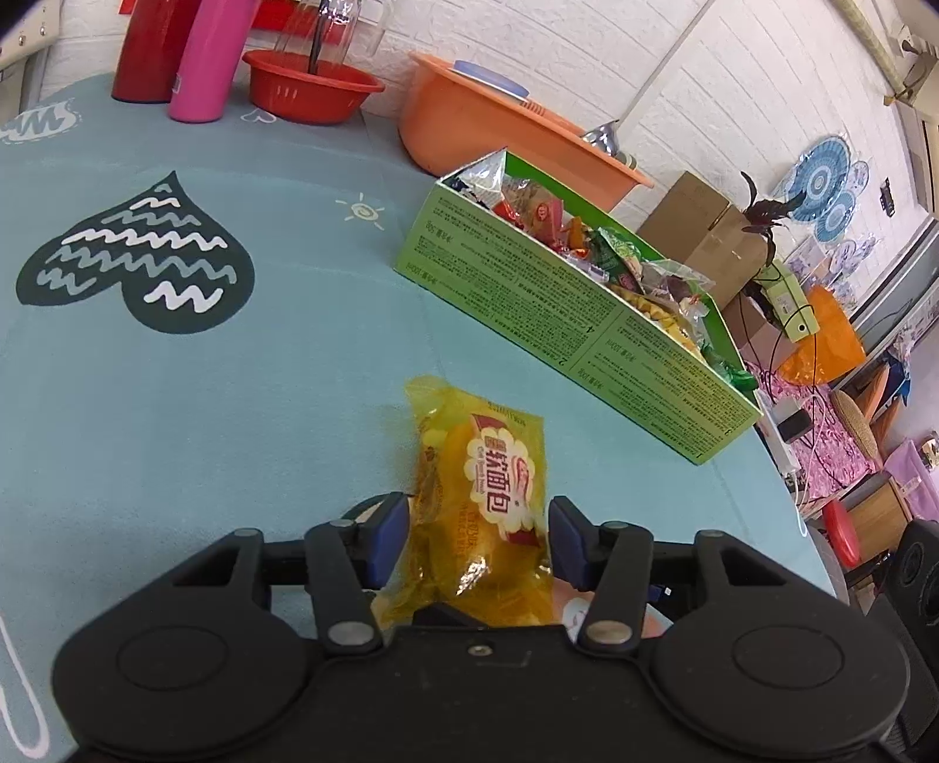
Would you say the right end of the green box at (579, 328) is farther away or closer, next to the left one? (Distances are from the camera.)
farther away
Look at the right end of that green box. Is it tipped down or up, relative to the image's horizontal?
down
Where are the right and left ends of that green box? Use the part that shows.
(738, 447) and (410, 223)
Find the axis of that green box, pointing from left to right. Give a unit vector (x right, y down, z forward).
x=0.85, y=0.52, z=0.09
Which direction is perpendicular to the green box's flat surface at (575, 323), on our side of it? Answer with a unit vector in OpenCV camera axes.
x=-0.28, y=0.59, z=-0.76
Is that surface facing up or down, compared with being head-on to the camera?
down
